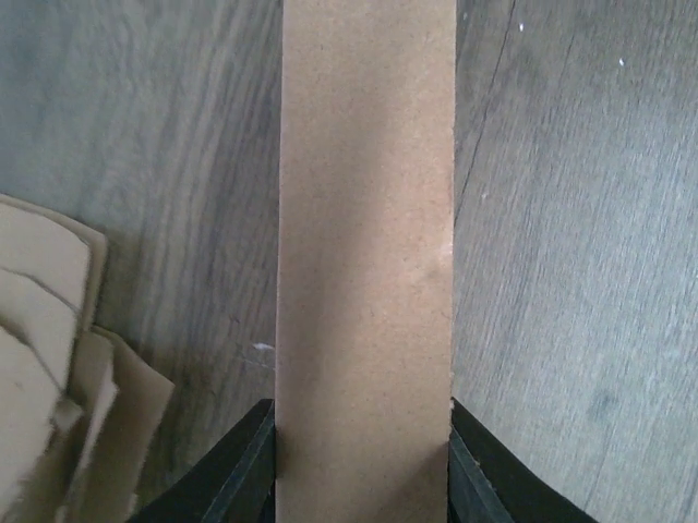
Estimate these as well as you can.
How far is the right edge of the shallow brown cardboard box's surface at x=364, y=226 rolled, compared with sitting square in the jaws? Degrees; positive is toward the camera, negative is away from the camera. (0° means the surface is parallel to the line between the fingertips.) 7
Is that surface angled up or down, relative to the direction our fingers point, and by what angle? up by 28°
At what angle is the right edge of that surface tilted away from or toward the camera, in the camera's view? toward by 6°
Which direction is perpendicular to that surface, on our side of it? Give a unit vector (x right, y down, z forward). x=-0.13, y=-0.07, z=-0.99
